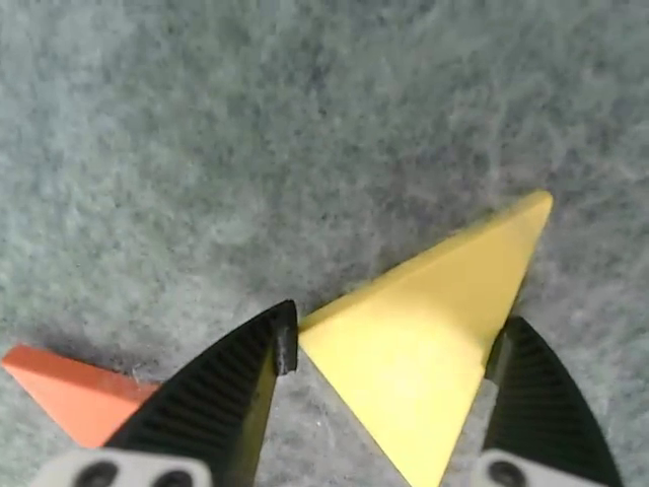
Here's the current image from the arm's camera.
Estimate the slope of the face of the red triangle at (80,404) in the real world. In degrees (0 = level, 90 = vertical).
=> 2 deg
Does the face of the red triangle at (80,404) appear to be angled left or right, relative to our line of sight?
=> Left
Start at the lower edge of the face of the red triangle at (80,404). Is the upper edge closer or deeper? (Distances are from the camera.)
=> Closer
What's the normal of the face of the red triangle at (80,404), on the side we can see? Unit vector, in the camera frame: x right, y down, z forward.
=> (-0.08, 0.42, -0.90)
